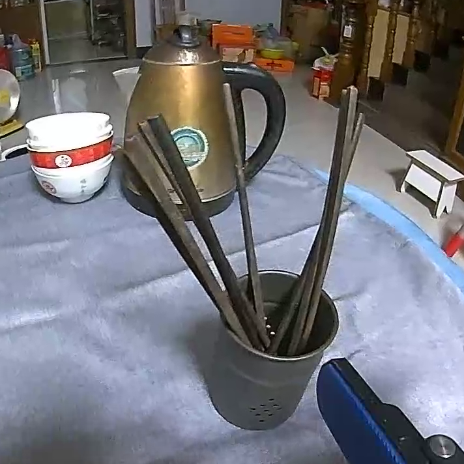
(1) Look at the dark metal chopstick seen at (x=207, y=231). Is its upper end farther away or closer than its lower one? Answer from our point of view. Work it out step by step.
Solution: Ends: upper (x=150, y=117); lower (x=259, y=347)
Axis, lower to upper (right, down, forward): x=-0.33, y=-0.76, z=-0.56
Result: closer
